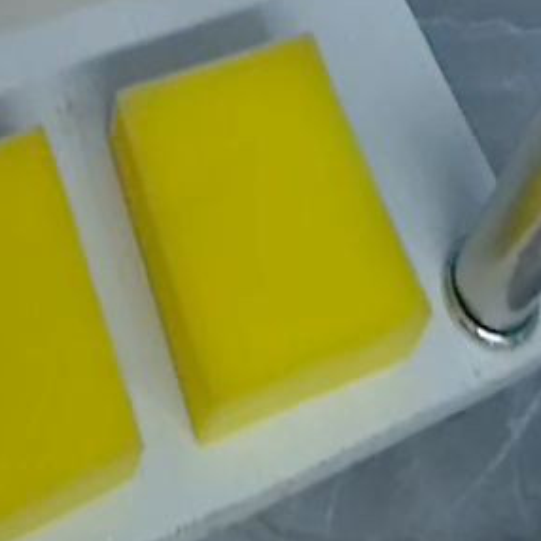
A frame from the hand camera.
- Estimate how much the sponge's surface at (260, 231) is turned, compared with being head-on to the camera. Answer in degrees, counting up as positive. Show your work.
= Normal (right, down, forward): x=0.20, y=-0.36, z=-0.91
Result: 23
